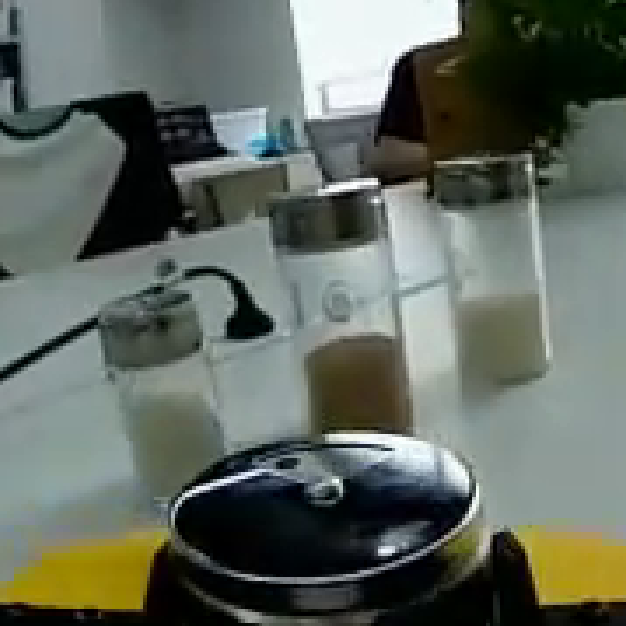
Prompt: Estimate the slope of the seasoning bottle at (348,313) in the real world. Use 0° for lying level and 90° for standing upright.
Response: 86 degrees.

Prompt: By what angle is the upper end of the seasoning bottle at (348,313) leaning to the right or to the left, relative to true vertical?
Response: 2 degrees left.

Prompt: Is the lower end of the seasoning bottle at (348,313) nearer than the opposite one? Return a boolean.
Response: False

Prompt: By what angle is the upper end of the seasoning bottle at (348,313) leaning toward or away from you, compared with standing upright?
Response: 3 degrees away.

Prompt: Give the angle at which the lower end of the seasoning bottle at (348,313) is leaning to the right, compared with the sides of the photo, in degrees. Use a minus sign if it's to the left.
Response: 11

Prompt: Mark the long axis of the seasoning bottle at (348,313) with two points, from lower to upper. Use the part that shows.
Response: (373,438) and (322,187)

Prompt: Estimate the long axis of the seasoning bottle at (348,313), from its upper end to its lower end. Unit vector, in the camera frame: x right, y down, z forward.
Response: x=0.20, y=0.96, z=0.19

